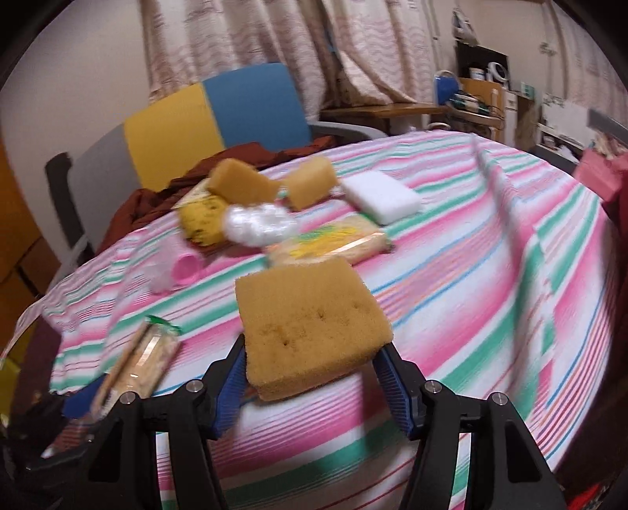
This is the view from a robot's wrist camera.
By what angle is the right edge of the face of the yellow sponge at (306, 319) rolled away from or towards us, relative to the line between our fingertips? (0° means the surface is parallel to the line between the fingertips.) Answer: 0°
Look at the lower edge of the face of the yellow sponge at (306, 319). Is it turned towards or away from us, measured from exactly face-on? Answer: towards
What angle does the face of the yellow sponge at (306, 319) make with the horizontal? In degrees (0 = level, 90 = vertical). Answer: 13°
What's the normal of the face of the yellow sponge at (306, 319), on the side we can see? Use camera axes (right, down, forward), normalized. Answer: x=0.01, y=-0.71, z=-0.70
